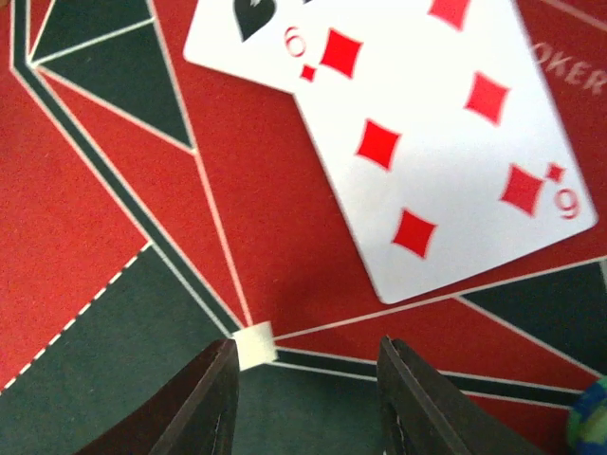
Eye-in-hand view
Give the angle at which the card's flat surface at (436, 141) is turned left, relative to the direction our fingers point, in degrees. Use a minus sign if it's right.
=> 6
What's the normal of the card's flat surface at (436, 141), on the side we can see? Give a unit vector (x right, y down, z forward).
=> x=-0.10, y=0.09, z=-0.99
